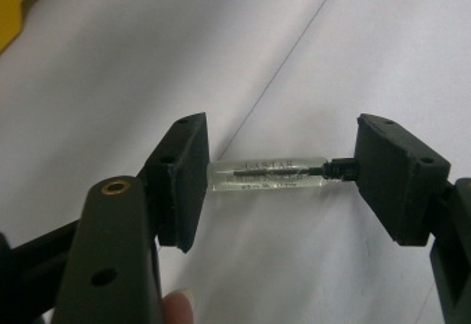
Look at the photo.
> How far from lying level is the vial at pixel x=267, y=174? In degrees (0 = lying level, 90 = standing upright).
4 deg
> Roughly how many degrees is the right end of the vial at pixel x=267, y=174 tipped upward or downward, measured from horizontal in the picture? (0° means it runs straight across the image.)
up by 3 deg
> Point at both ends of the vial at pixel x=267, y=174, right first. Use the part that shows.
x=327, y=171 and x=208, y=177
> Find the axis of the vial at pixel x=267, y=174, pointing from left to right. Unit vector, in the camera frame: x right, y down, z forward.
[0.99, -0.05, -0.14]
